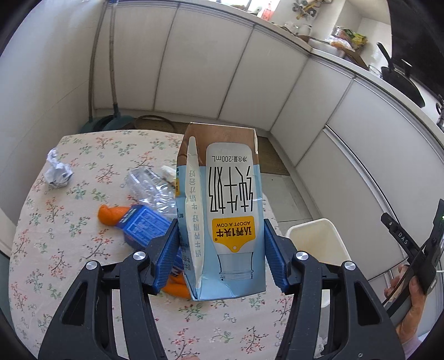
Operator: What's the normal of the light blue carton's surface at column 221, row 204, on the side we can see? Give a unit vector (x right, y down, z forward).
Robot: x=0.07, y=-0.18, z=-0.98
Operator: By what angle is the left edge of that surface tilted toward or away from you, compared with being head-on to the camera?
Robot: Toward me by 4°.
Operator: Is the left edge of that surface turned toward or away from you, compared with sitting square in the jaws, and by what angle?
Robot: Toward me by 3°.
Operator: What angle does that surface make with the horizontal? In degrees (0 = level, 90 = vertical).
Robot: 33°.
